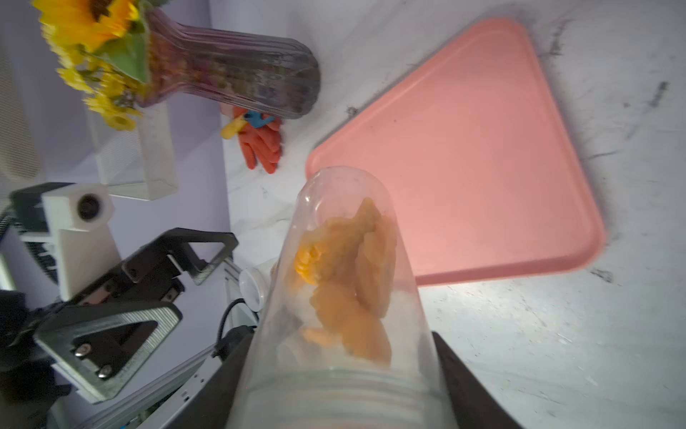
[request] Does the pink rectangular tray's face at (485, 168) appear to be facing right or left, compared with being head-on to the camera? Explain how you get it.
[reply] Normal (right, down, forward): x=-0.64, y=0.22, z=-0.74
Result: Left
